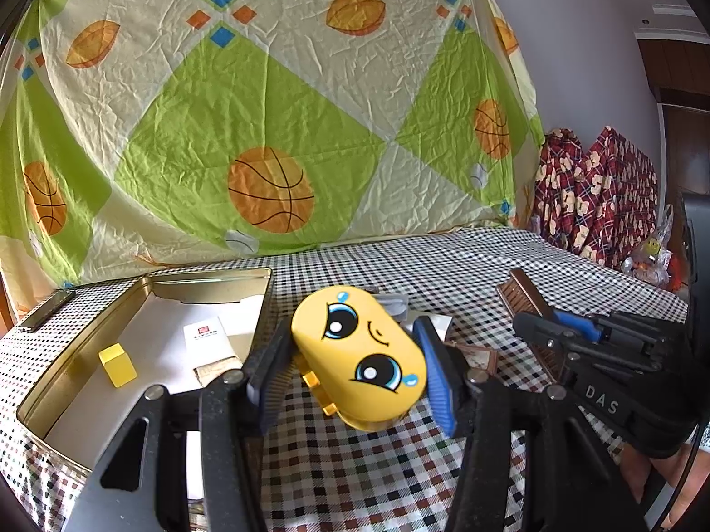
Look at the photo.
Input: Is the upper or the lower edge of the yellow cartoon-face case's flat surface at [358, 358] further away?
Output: Upper
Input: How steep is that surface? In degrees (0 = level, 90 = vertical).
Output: 29°
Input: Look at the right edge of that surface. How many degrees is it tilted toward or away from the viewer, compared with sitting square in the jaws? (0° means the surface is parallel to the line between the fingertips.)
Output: Toward by 4°
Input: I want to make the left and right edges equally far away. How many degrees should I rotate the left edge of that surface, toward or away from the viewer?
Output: Turn it toward the viewer by 3°
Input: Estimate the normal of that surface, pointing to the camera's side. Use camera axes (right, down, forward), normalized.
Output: x=-0.06, y=-0.64, z=-0.77
